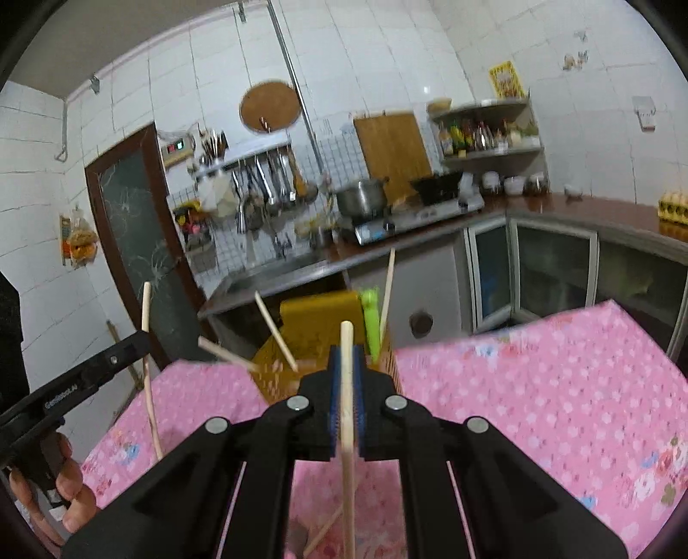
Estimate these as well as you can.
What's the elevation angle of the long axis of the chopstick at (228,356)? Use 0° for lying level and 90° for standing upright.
54°

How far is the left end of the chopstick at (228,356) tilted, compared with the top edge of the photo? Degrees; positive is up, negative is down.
25

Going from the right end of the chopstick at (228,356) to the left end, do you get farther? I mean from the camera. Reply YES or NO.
NO

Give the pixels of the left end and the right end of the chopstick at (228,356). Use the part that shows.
(197,341) and (259,369)

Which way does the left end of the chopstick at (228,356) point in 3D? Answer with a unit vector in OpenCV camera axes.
(-0.71, -0.50, -0.50)

